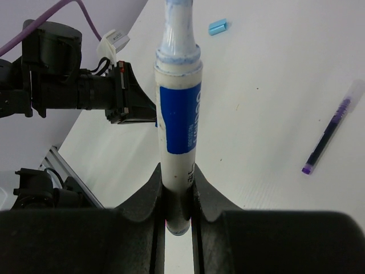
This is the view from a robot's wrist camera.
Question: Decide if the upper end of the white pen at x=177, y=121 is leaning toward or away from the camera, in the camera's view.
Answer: toward the camera

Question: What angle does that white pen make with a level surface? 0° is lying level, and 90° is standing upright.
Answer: 49 degrees

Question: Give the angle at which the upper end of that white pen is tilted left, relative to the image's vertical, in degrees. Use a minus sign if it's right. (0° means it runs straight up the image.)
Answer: 0

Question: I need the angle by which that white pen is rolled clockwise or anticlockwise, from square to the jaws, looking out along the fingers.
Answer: 1 degree clockwise

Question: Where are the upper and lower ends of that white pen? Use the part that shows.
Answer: x=177, y=0 and x=177, y=234

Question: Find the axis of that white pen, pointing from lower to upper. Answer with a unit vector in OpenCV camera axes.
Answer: x=0.01, y=-0.76, z=-0.65

